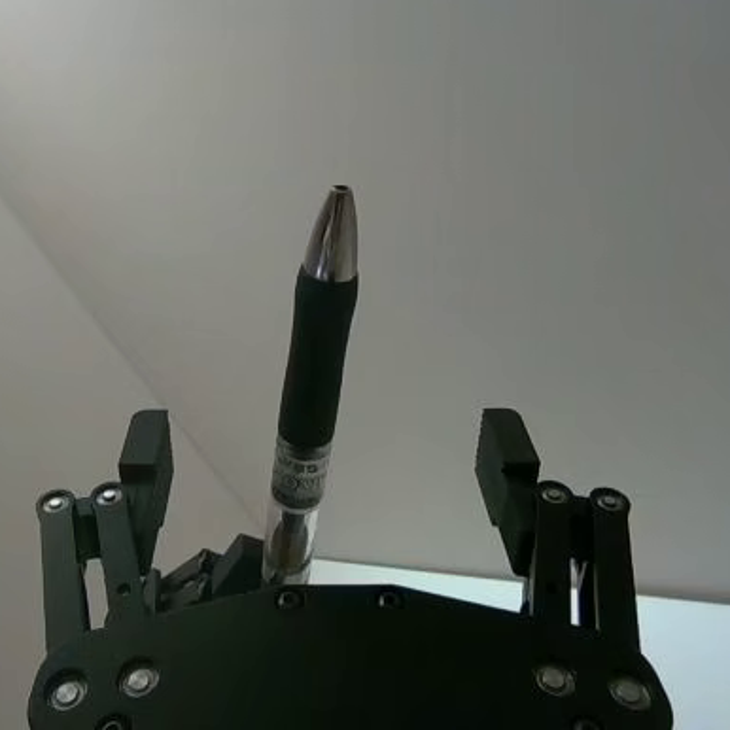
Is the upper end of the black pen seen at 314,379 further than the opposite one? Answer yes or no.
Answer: no
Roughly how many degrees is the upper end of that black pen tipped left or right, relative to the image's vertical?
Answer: right by 9 degrees
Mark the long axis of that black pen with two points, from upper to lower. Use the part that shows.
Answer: 343,186 and 282,584
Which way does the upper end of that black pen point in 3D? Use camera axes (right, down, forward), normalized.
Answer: x=0.16, y=-0.86, z=-0.49
